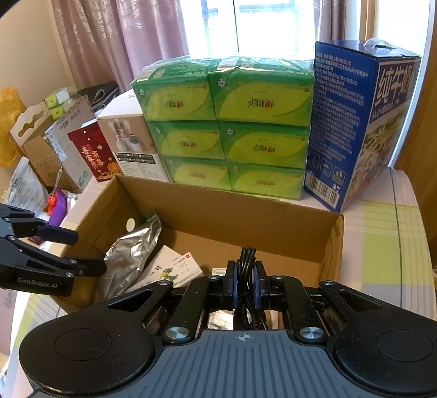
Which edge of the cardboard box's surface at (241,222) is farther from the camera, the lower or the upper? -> lower
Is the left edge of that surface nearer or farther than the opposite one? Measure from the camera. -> farther
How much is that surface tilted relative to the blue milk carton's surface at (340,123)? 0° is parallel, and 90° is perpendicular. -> 33 degrees
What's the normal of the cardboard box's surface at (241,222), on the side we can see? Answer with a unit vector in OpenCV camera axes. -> (-0.36, 0.74, -0.57)
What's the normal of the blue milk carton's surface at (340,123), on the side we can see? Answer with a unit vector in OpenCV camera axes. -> (-0.80, 0.53, -0.28)
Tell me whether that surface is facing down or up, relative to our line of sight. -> down
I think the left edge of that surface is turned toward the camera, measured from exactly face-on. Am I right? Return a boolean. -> false
